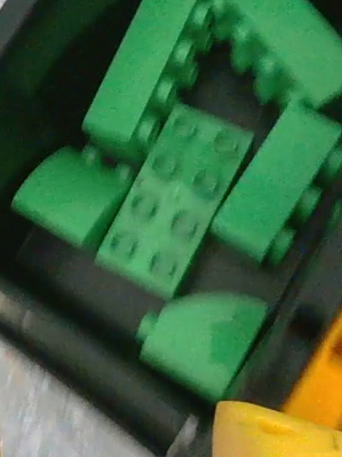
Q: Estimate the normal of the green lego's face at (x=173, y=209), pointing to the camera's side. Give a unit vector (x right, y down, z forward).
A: (-0.12, -0.20, -0.97)
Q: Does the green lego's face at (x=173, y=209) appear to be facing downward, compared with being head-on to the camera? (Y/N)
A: N
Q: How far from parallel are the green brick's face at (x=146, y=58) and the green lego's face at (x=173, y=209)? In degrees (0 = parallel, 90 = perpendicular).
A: 1 degree
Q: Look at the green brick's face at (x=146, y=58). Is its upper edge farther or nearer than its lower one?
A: farther
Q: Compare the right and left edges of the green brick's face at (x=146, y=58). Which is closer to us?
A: right
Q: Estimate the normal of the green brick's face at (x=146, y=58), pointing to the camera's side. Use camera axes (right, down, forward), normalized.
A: (-0.10, -0.19, -0.98)
